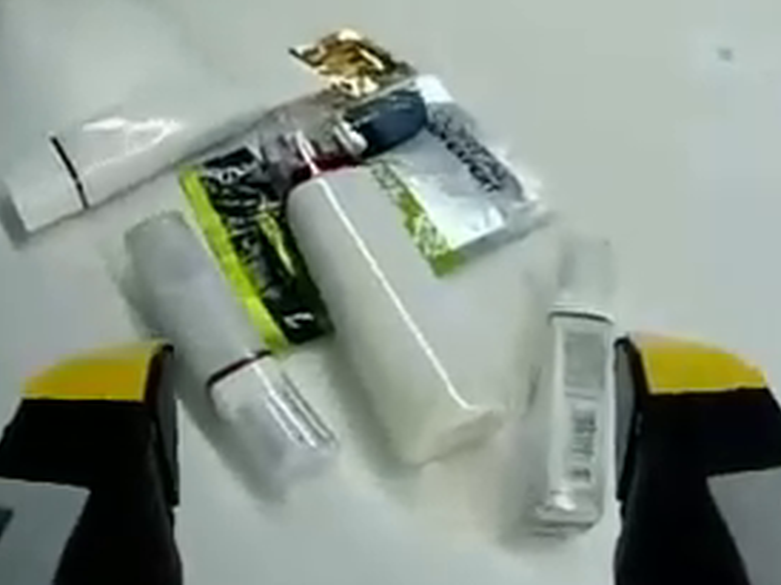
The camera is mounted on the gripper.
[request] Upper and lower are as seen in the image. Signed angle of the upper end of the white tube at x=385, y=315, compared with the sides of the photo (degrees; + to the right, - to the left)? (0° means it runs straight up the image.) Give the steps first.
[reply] Ends: upper x=327, y=172; lower x=447, y=454
Result: -23
